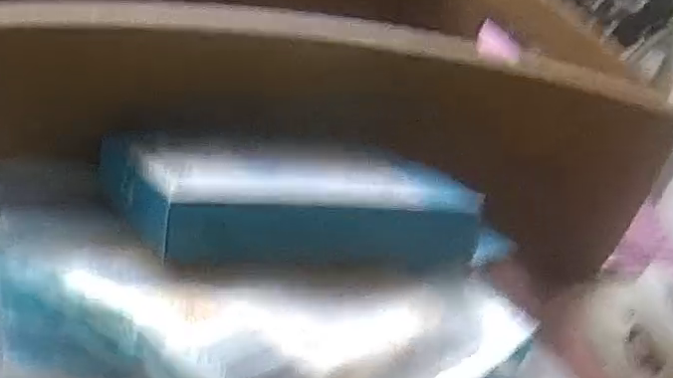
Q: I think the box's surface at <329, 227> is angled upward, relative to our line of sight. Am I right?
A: Nope.
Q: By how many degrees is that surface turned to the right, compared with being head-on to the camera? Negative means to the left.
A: 30
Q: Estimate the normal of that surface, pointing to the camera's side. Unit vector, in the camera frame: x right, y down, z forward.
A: [0.49, 0.24, -0.84]
